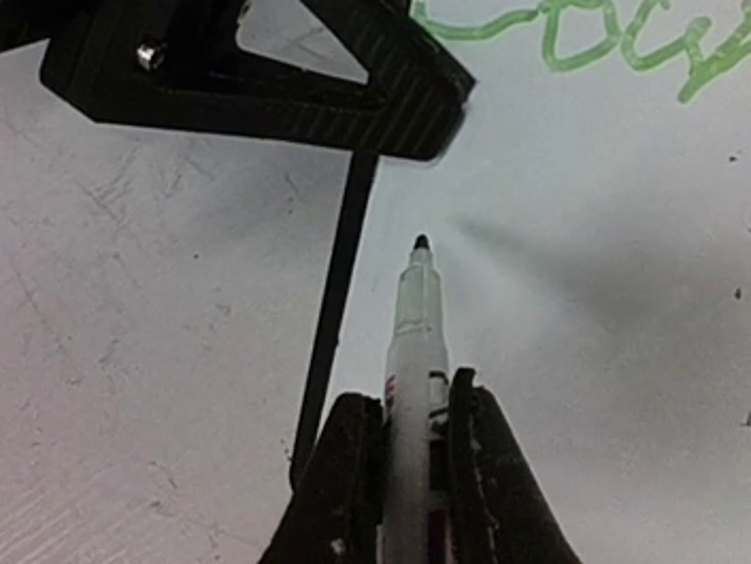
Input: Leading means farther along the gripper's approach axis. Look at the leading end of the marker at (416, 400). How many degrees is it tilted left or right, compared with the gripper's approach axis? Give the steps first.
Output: Ends: upper (419, 237); lower (413, 563)
Axis, lower to upper (right, down, forward): (0.06, -0.51, 0.86)
Fingers: (0.03, -0.70, 0.71)
Result: 1° right
